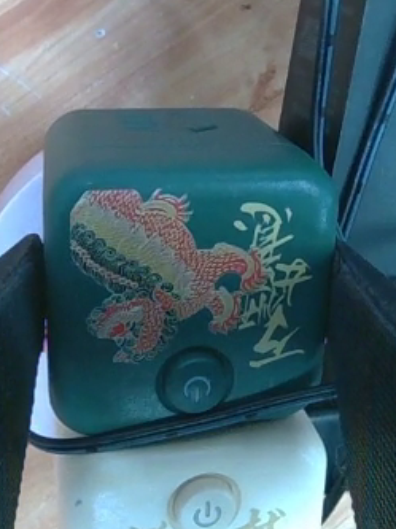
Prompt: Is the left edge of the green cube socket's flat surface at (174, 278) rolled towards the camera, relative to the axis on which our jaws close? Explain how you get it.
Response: Normal (right, down, forward): (0.15, 0.29, -0.94)
Line between the fingertips: (1.00, 0.02, 0.00)
Result: yes

